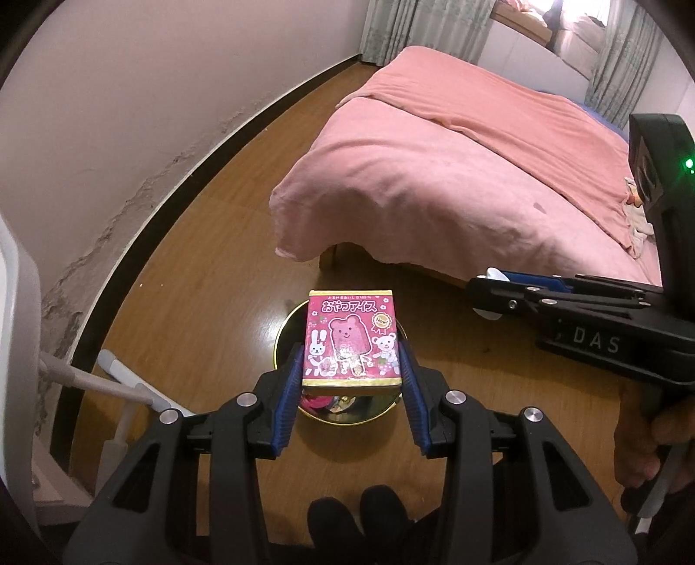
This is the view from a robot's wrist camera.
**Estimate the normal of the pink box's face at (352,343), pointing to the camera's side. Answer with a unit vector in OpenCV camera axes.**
[-0.02, -0.59, -0.81]

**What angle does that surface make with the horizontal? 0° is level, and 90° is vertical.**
12°

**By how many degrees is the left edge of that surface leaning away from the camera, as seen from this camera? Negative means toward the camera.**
0

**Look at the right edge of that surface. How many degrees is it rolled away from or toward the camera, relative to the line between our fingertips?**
toward the camera by 2°

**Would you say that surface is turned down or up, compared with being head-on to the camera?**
up

